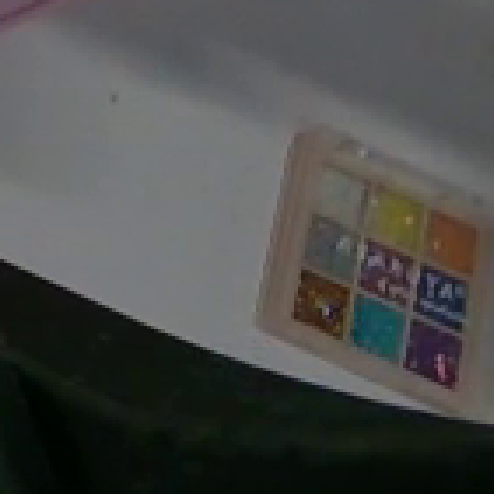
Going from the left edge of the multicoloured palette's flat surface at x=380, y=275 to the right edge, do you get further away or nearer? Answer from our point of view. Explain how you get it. Normal (right, down, forward): x=0.61, y=-0.15, z=-0.78
Result: further away
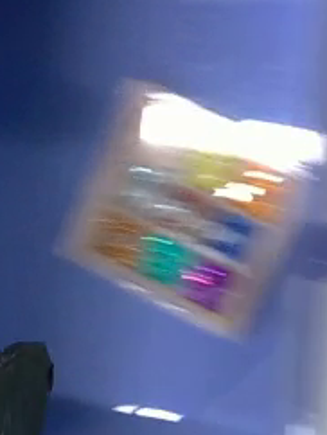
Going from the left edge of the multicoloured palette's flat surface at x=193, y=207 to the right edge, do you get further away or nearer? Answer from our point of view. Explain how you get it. Normal (right, down, forward): x=-0.33, y=0.10, z=-0.94
Result: nearer
